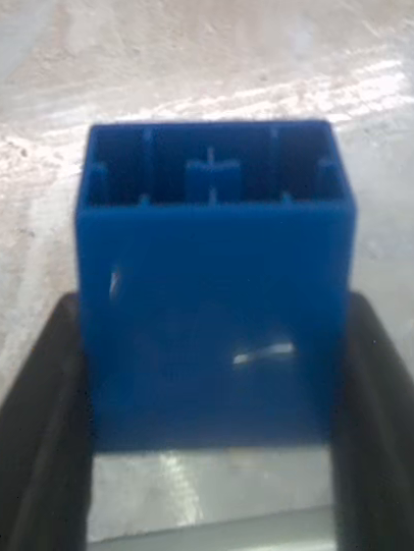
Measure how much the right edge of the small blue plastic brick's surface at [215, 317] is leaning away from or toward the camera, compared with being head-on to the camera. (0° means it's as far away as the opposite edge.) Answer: 1° away from the camera.
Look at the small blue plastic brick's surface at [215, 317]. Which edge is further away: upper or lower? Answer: The lower edge.
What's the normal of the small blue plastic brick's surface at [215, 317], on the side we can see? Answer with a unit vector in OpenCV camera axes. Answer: (0.00, 0.62, -0.78)
